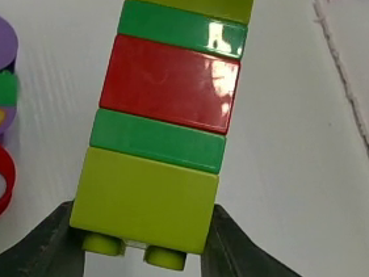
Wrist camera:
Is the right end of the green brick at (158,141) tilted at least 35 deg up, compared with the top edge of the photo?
no
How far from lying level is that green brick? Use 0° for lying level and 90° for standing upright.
13 deg
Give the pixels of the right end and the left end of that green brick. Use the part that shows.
(222,157) and (93,126)
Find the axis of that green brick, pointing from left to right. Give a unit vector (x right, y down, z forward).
x=0.97, y=0.23, z=0.03
